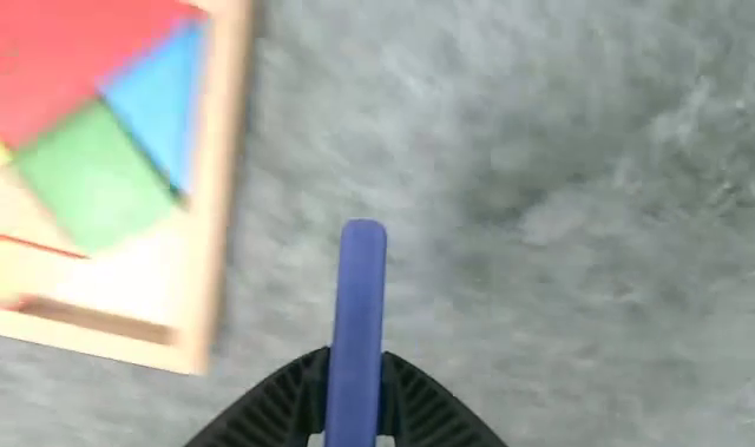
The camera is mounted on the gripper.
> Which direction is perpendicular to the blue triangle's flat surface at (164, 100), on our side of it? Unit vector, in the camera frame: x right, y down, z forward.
[0.00, 0.27, -0.96]
